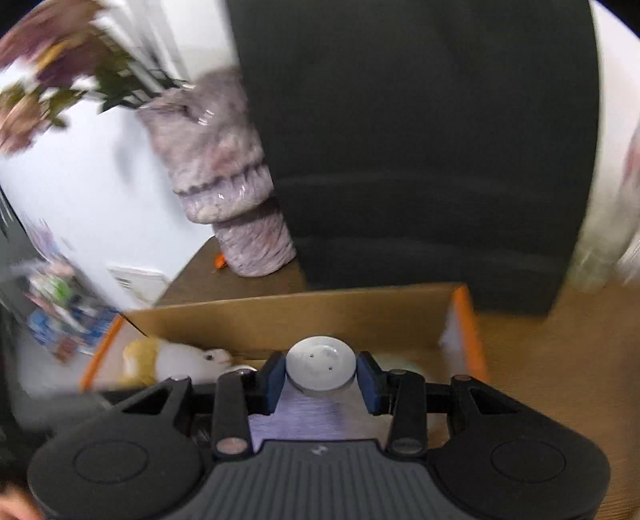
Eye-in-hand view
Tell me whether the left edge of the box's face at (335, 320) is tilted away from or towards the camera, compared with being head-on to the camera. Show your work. Normal (right, down, forward): x=-0.16, y=0.61, z=-0.77
Result: away from the camera
